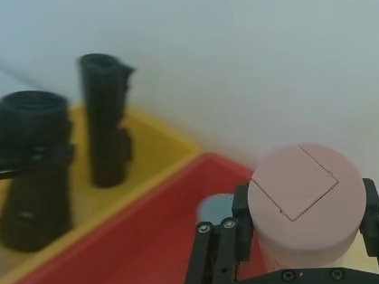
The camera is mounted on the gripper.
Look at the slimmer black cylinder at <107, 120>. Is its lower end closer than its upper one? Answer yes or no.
No
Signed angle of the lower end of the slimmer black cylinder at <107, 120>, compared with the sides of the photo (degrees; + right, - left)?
3
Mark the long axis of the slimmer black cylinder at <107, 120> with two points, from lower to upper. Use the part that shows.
<110, 186> and <104, 54>
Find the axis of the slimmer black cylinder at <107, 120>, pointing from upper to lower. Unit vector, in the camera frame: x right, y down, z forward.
[-0.08, 0.79, 0.61]
